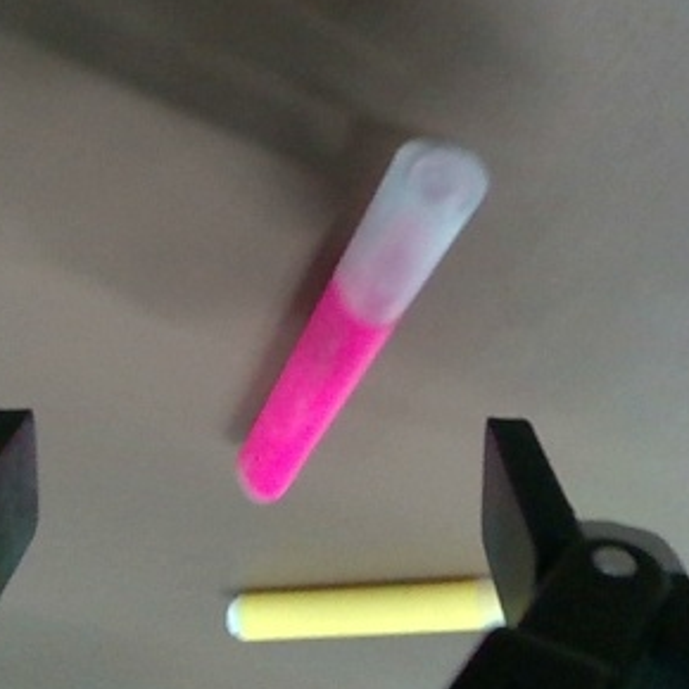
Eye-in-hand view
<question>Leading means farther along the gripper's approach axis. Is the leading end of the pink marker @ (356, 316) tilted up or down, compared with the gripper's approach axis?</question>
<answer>down</answer>
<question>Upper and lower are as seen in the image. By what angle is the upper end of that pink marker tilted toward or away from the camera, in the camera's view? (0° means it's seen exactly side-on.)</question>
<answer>toward the camera by 55 deg</answer>
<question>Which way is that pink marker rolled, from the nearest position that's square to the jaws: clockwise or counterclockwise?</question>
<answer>clockwise</answer>
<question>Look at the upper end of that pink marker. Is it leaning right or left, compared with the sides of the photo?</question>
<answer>right</answer>
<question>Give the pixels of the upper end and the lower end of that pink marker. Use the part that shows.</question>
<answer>(456, 145) and (249, 496)</answer>
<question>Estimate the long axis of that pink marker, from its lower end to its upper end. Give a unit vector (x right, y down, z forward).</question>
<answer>(0.31, -0.50, -0.81)</answer>
